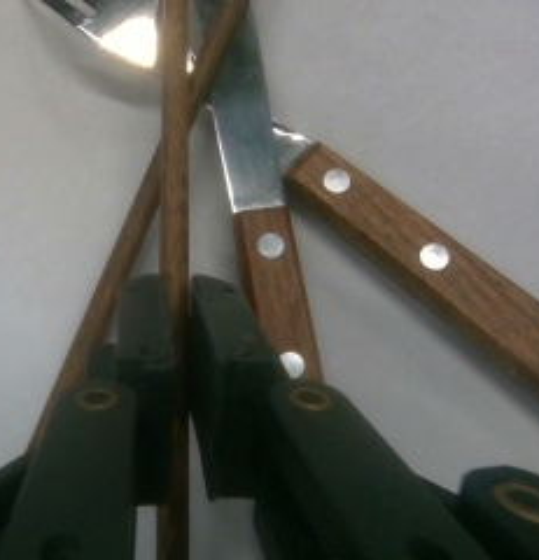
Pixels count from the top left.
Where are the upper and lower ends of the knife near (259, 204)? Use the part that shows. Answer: (225, 15) and (291, 382)
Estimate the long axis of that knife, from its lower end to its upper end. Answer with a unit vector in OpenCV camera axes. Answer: [-0.16, -0.95, 0.26]
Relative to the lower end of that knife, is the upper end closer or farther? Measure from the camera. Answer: Farther.
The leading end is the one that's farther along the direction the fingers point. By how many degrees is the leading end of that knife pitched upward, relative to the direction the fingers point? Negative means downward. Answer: 55
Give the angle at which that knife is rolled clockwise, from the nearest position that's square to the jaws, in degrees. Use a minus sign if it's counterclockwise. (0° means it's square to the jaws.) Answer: -6
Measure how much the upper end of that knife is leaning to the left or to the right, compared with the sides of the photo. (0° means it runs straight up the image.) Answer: 10° to the left.
